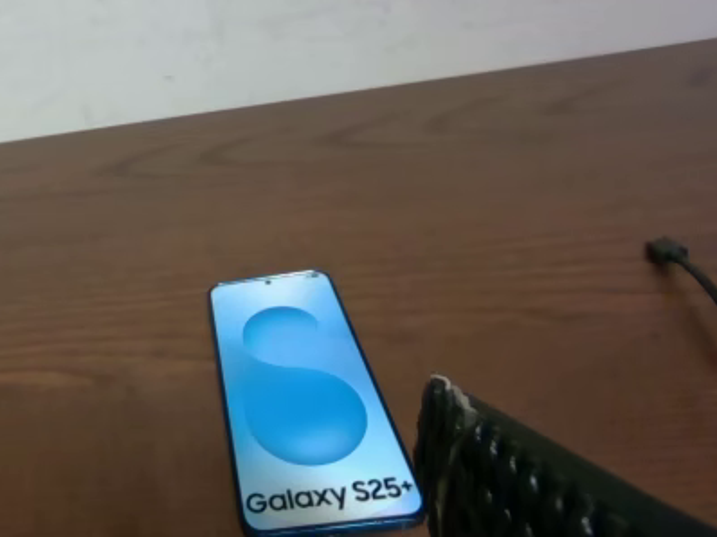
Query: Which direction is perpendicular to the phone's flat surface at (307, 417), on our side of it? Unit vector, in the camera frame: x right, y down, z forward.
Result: (0.05, -0.77, -0.64)
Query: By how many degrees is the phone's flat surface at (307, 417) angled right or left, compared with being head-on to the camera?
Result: 1° right
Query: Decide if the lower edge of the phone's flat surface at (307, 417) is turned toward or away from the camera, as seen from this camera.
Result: Toward
